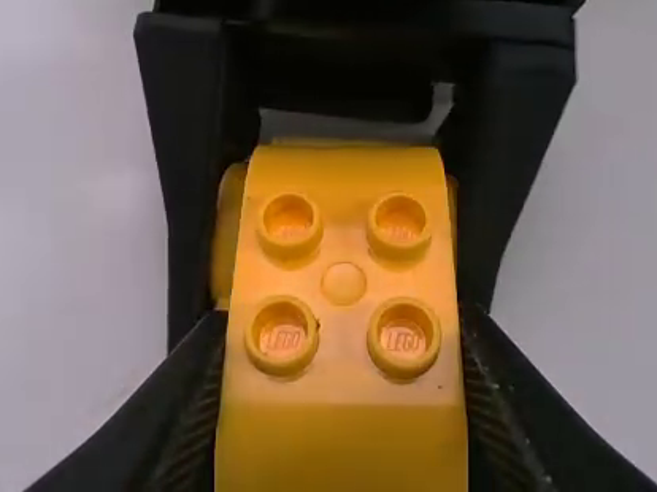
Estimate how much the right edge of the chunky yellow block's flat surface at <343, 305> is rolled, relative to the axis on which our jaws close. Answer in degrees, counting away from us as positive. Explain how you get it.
Normal (right, down, forward): (-0.01, -0.40, -0.92)
Line between the fingertips: (1.00, 0.00, -0.03)
Result: 1
